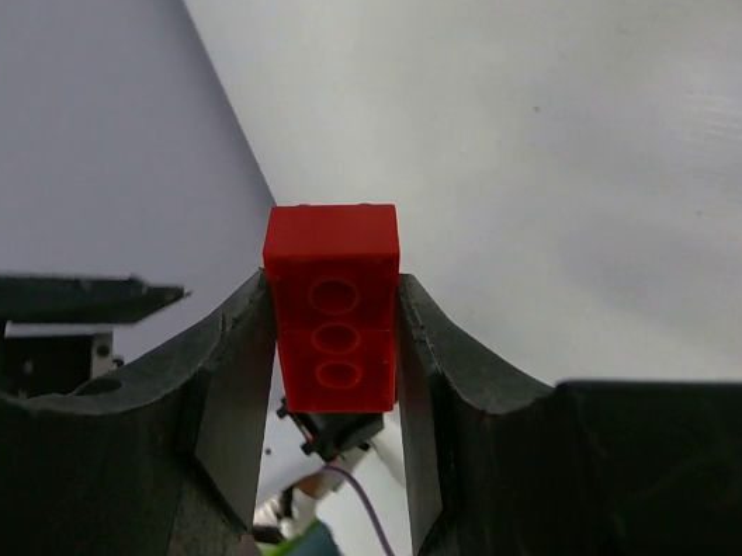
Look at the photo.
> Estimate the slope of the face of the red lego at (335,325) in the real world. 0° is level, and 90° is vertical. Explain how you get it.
Normal (right, down, forward): (0.02, 0.69, -0.73)
Up: (-0.78, 0.54, -0.32)
Result: 54°
